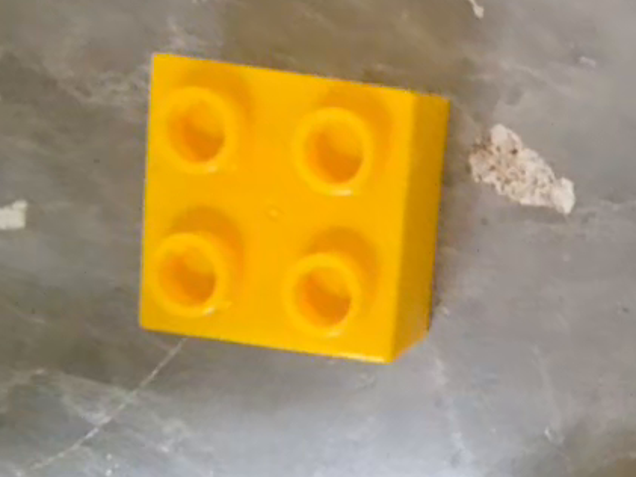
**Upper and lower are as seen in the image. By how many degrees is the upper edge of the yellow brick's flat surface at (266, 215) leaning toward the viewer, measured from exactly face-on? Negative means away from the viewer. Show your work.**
Normal (right, down, forward): (-0.30, 0.02, -0.95)
Result: 0

